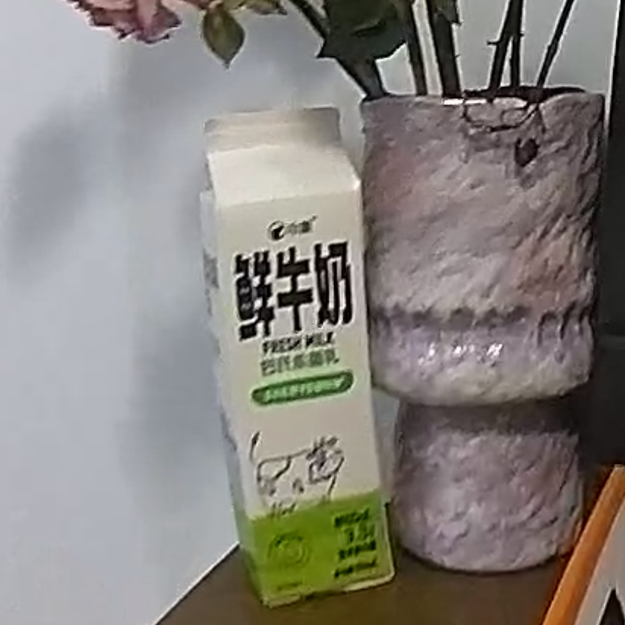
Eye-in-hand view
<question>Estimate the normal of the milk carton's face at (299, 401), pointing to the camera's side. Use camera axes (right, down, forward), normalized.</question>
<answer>(0.20, 0.17, -0.96)</answer>
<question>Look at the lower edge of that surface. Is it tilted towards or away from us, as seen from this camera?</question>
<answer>Away from us.</answer>
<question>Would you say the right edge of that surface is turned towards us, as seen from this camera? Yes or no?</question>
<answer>No.</answer>
